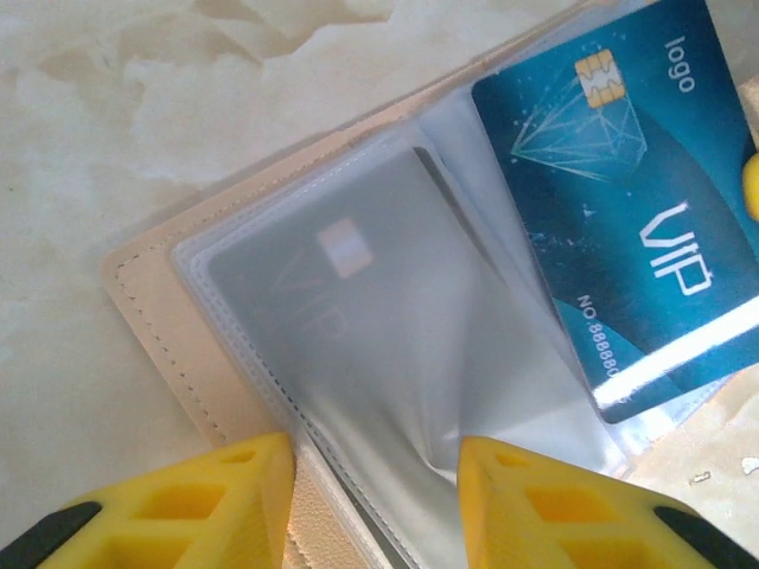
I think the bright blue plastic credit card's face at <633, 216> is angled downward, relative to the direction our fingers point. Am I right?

no

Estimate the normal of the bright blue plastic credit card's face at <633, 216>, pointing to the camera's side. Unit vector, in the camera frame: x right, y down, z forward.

[-0.03, 0.07, -1.00]

